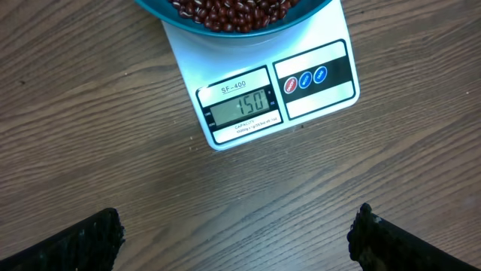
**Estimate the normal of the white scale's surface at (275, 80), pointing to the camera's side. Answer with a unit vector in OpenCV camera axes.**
(0.06, 0.25, -0.97)

